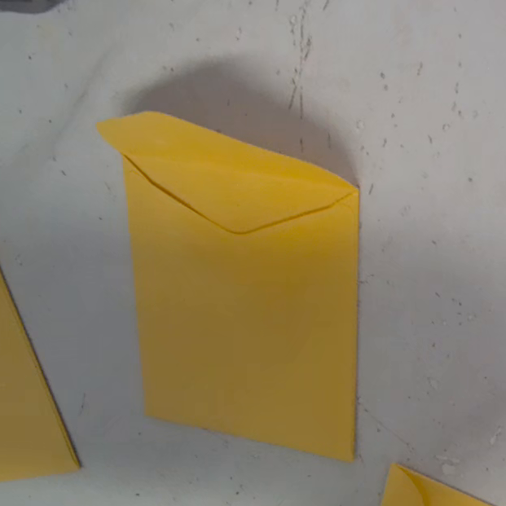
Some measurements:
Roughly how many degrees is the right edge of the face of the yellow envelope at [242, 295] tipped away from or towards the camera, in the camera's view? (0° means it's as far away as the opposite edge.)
41° towards the camera
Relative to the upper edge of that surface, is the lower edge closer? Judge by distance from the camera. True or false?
False
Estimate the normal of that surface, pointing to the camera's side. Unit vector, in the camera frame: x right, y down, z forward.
(-0.64, 0.07, -0.77)
